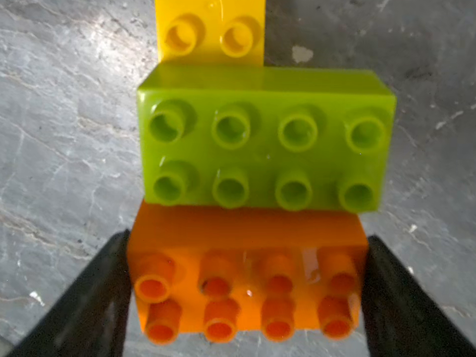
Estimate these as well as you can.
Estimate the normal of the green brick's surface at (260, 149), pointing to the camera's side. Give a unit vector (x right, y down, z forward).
[-0.06, 0.57, -0.82]
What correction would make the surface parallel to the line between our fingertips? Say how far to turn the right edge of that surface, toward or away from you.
turn it away from me by 1°
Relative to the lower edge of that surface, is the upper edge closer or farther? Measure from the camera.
closer
